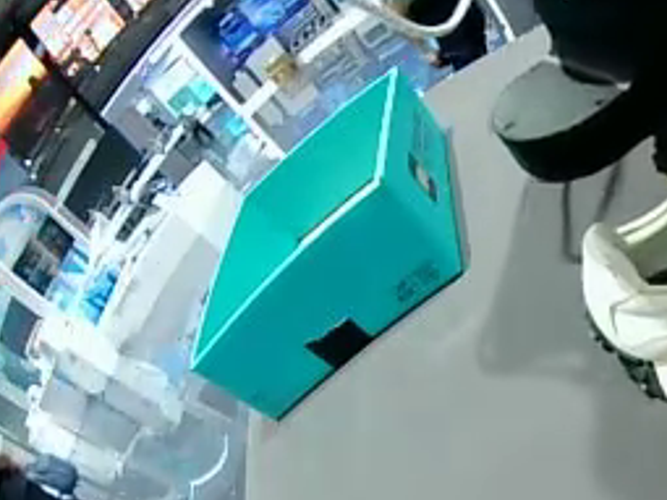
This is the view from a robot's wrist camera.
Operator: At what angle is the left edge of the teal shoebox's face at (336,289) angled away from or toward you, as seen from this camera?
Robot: 1 degree away from me.
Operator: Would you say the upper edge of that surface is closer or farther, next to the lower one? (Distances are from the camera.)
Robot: Closer.
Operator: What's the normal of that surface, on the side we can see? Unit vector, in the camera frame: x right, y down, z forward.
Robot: [-0.03, 0.54, -0.84]
